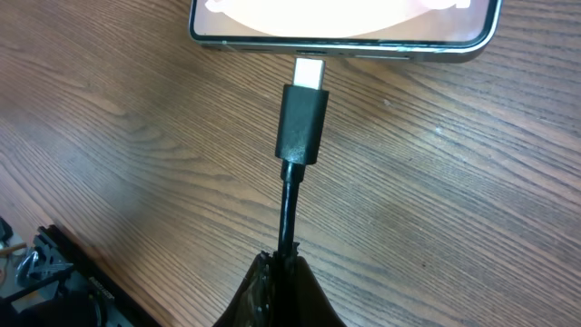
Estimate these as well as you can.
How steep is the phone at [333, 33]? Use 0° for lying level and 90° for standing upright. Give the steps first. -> Ends: right [493, 38]; left [189, 30]
Axis, left to right (right, down, forward): [0.90, 0.20, -0.38]
Up: [-0.36, -0.03, -0.93]
Result: 1°
